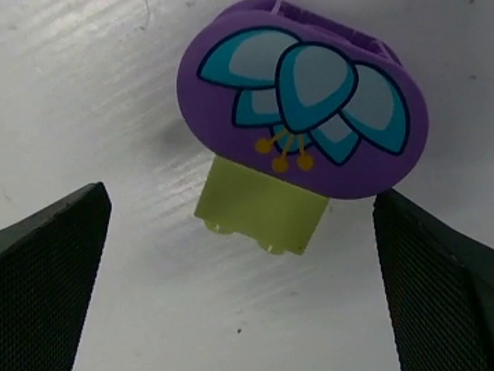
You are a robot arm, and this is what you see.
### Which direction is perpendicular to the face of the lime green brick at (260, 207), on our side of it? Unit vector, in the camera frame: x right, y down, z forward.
(-0.14, 0.44, -0.89)

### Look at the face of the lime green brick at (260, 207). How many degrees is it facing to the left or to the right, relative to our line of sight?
8° left

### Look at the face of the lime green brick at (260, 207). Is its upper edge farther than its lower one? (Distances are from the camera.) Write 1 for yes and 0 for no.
0

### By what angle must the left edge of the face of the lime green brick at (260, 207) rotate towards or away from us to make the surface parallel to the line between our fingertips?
turn it 6° towards us

